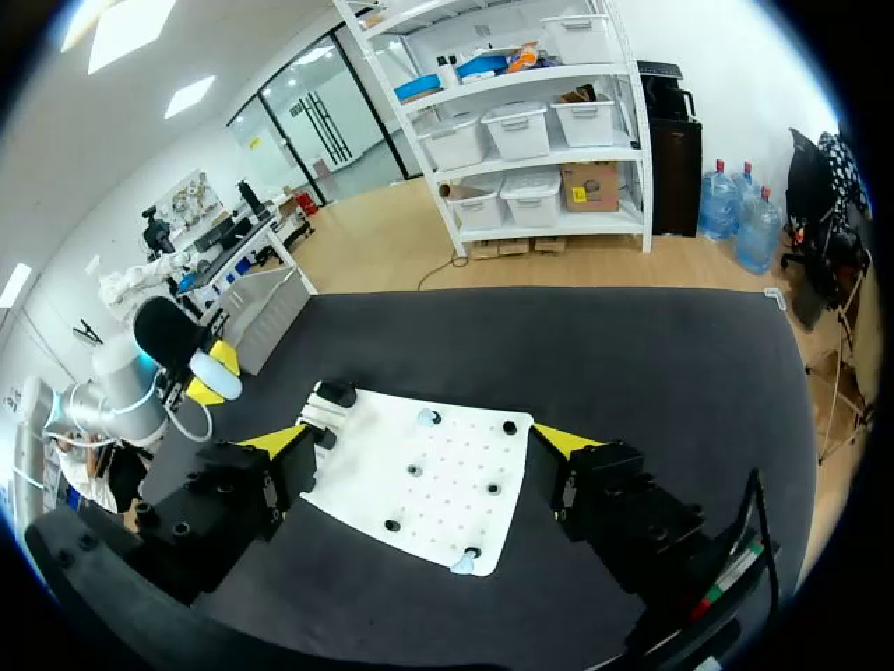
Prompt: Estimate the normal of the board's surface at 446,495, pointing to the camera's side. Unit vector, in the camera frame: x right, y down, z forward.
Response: (-0.32, -0.63, -0.71)

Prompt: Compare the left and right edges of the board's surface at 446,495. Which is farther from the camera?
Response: The left edge.

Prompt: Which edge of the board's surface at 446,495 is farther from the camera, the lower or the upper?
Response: The upper edge.

